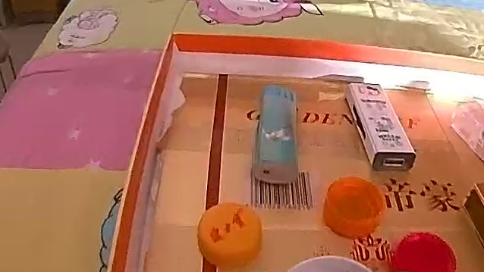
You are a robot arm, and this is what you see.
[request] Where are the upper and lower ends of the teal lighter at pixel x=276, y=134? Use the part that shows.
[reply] x=279, y=85 and x=274, y=184
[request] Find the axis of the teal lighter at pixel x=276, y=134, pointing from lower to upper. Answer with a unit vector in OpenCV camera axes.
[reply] x=0.09, y=-0.60, z=0.79
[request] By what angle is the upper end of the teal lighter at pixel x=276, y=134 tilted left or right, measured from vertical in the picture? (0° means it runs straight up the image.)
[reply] 3° right
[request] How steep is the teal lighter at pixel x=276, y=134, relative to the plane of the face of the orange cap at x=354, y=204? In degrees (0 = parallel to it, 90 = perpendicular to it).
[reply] 11°
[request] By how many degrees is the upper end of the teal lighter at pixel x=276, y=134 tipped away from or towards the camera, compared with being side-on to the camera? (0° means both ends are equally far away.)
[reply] 54° away from the camera
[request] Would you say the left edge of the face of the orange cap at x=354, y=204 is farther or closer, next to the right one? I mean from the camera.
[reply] closer
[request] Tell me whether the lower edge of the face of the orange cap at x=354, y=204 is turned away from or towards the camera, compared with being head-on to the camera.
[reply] towards the camera
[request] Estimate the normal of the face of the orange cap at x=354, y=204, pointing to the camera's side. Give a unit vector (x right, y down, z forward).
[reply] x=0.12, y=-0.65, z=-0.75
